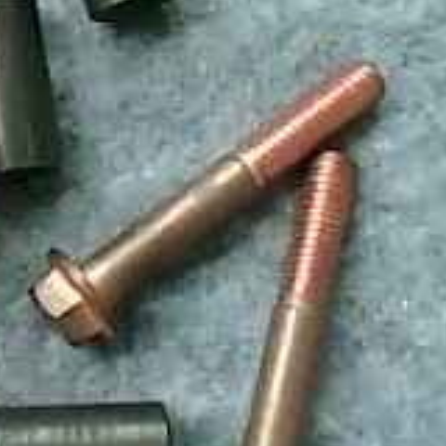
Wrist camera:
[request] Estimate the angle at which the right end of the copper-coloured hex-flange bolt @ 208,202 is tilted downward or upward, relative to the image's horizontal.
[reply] 38 degrees up
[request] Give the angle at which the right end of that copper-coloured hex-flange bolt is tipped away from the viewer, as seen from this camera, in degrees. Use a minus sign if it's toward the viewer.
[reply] 14
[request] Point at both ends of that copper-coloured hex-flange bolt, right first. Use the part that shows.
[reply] 378,71 and 51,322
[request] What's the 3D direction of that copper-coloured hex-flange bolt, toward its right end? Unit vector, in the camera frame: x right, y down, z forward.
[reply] x=0.75, y=-0.62, z=0.24
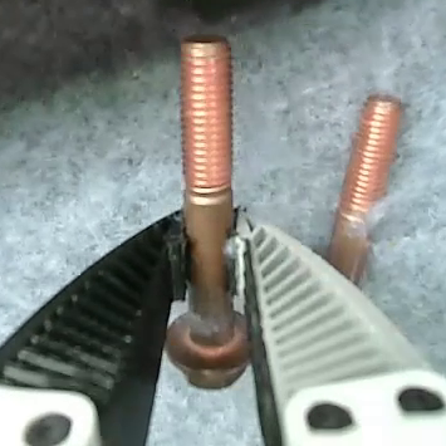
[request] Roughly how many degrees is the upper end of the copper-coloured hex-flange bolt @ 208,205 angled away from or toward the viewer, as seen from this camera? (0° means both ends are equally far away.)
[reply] 31 degrees toward
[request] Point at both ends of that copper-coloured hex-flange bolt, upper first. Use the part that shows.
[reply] 210,37 and 205,387
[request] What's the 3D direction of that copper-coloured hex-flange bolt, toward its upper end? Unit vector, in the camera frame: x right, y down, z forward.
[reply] x=0.02, y=-0.87, z=-0.50
